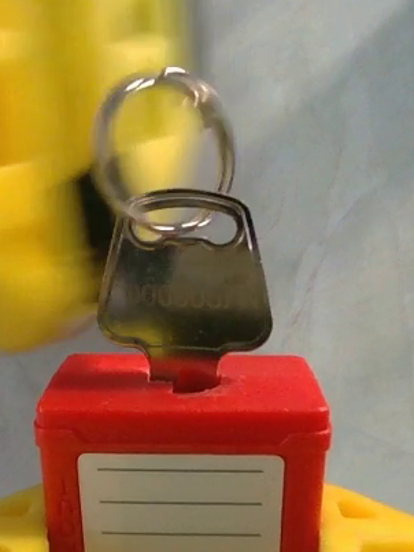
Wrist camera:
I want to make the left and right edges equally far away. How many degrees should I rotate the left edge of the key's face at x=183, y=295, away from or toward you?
turn it away from me by 1°

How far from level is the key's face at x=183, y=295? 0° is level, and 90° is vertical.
34°

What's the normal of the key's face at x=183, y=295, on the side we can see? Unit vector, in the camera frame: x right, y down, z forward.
x=0.06, y=-0.03, z=-1.00

